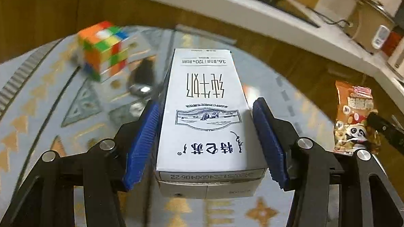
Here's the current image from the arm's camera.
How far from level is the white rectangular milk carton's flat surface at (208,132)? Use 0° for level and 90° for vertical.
18 degrees
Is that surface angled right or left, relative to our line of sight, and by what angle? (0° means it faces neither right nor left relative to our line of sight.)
right by 4 degrees
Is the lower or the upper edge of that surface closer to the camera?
lower
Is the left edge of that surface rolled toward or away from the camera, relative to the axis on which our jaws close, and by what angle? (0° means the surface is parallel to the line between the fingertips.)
toward by 2 degrees
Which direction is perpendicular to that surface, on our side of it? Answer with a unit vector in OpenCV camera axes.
[0.03, -0.70, -0.71]
